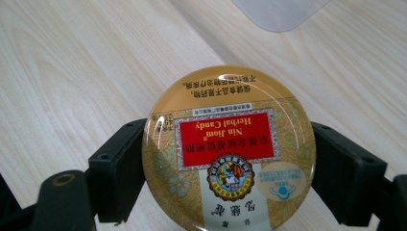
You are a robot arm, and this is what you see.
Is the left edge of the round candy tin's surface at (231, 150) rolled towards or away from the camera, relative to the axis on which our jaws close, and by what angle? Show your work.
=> Normal (right, down, forward): x=-0.04, y=-0.12, z=-0.99
Line between the fingertips: x=1.00, y=0.01, z=0.01
Result: Away by 3°
